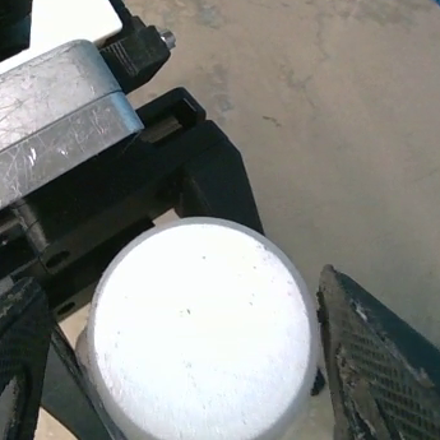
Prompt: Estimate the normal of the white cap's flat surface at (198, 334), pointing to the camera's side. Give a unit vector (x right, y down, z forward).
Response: [0.05, -0.36, -0.93]

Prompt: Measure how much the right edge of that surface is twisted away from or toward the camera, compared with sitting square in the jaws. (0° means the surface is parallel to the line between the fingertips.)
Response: 0°

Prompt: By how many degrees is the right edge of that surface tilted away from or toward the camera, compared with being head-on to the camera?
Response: 0°

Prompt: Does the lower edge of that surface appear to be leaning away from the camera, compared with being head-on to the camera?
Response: No

